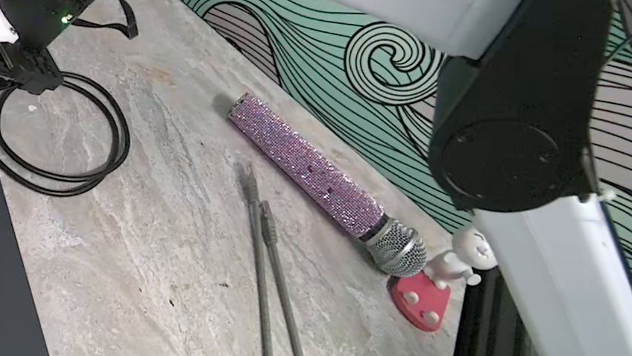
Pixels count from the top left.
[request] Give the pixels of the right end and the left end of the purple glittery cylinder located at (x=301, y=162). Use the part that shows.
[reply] (x=373, y=228) and (x=236, y=102)
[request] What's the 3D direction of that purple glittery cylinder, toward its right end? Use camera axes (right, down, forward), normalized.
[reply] (0.73, 0.68, 0.07)
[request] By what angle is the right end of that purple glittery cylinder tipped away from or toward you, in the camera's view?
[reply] Away from me by 2°
